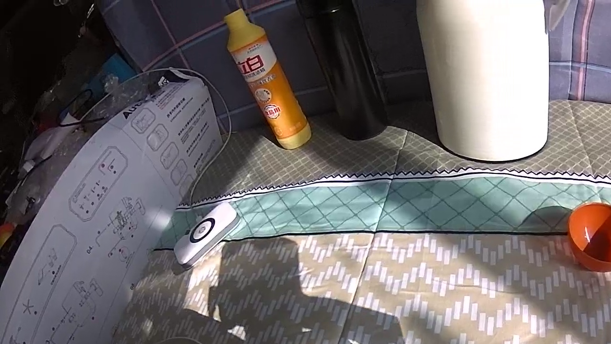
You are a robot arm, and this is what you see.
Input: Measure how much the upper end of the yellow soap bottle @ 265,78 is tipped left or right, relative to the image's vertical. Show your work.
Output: Ends: upper 232,12; lower 300,146
Result: 27 degrees left
